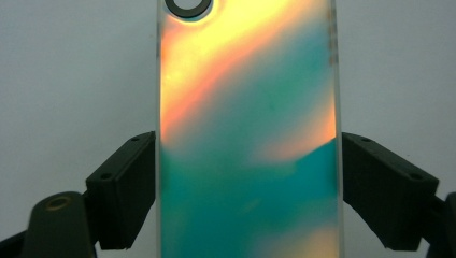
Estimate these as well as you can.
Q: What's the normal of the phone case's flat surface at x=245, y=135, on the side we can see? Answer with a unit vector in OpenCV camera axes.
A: (0.01, -0.07, -1.00)
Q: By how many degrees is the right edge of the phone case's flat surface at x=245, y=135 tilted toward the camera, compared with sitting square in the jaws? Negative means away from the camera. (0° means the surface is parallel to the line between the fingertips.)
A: -1
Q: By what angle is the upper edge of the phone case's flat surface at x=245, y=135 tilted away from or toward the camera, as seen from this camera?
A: Away by 2 degrees
